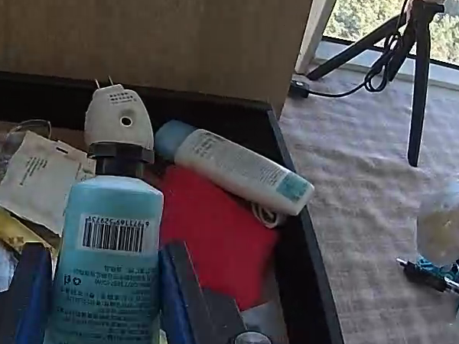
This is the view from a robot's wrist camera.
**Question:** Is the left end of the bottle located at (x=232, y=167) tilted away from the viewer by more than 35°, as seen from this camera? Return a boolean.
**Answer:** False

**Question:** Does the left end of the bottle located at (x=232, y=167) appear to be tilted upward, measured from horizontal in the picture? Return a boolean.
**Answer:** True

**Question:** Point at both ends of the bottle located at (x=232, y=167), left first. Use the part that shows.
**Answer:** (x=157, y=129) and (x=307, y=205)

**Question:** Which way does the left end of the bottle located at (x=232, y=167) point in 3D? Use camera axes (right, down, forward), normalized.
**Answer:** [-0.84, -0.43, 0.35]

